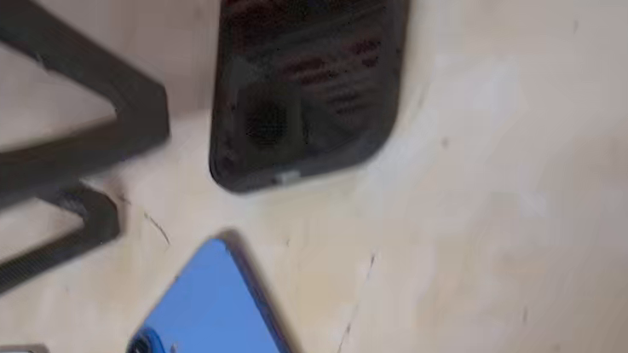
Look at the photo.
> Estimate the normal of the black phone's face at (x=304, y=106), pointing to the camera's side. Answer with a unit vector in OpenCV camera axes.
x=-0.58, y=-0.35, z=-0.74
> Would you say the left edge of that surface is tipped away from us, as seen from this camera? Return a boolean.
true
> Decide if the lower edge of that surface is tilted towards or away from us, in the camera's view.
towards
